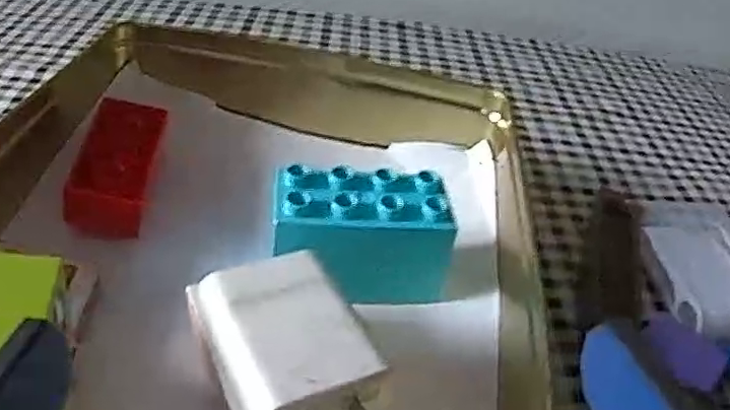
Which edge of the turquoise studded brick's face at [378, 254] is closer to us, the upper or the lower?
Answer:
Upper.
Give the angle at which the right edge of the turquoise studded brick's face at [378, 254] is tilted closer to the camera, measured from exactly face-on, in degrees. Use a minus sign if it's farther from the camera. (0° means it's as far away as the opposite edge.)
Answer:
-6
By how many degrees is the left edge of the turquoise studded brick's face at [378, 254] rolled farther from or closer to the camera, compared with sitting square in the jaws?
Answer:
0 deg.
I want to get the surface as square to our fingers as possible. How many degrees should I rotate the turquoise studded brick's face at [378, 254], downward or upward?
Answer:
Turn it up by 17 deg.
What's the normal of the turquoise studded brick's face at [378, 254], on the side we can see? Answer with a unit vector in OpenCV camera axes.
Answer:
(0.07, 0.61, -0.79)
